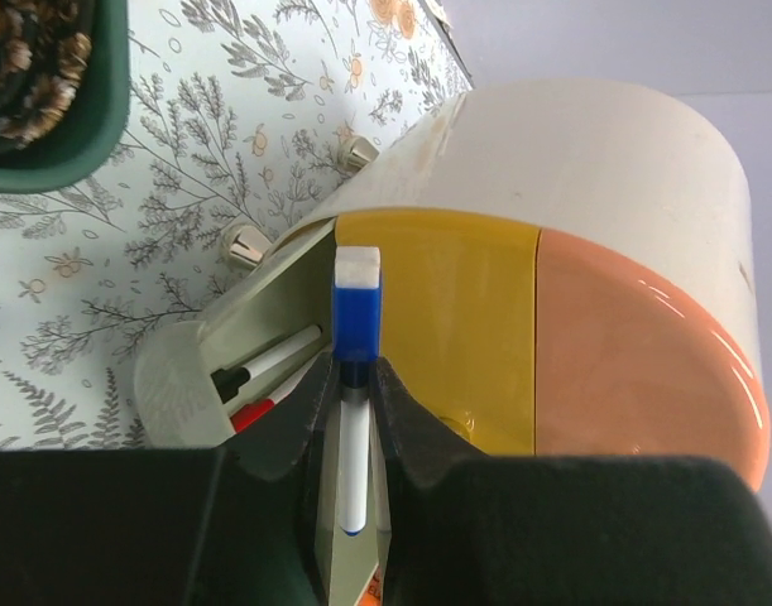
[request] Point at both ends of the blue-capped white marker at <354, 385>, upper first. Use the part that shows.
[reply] <354, 246> and <353, 535>
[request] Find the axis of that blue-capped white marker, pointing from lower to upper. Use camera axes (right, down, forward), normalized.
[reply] (0.04, -0.85, -0.53)
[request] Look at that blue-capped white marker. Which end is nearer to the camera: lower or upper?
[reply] Upper.
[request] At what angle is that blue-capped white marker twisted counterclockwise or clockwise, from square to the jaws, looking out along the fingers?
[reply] 0°.
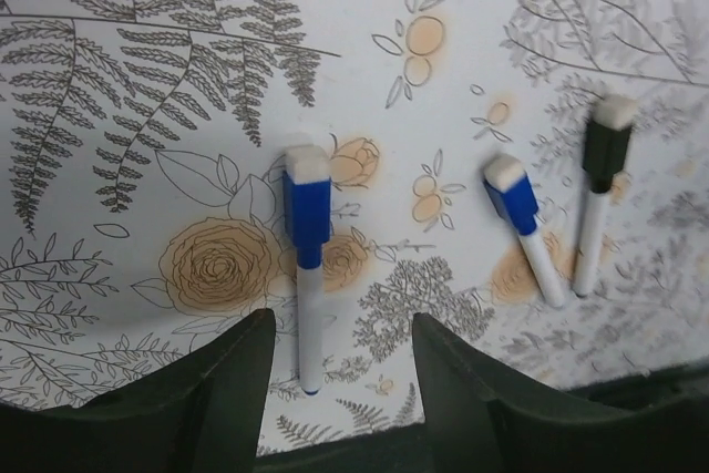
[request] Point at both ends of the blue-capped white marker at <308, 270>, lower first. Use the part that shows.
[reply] <312, 394> and <306, 145>
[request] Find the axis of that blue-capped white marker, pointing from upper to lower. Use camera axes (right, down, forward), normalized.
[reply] (-0.05, 0.80, 0.60)
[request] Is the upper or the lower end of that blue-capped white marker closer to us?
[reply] Upper.
